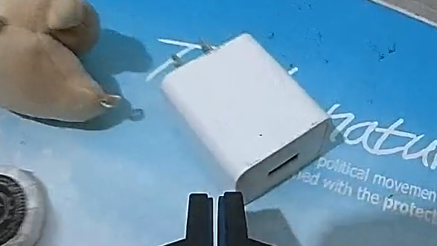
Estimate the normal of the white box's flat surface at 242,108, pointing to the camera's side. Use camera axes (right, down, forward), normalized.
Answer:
[-0.09, -0.51, -0.86]
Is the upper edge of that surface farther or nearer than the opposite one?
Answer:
Farther
